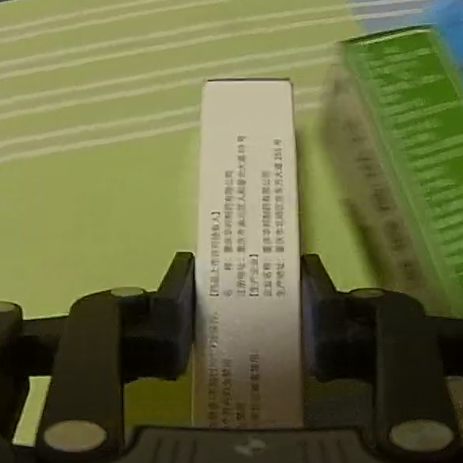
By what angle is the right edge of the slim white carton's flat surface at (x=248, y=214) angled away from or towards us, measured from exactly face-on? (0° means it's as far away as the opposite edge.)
1 degree towards
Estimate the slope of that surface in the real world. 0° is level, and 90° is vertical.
3 degrees
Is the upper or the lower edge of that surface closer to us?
Lower
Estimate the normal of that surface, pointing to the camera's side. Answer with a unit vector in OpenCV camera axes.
x=-0.04, y=-0.26, z=-0.96
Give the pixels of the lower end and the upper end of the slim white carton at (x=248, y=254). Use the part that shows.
(x=254, y=428) and (x=243, y=79)
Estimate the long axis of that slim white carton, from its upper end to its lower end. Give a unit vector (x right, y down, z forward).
x=0.02, y=0.97, z=-0.25
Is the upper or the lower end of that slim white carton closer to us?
Lower
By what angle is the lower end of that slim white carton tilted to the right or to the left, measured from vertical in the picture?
2 degrees right
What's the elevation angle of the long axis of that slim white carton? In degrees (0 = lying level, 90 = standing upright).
0 degrees
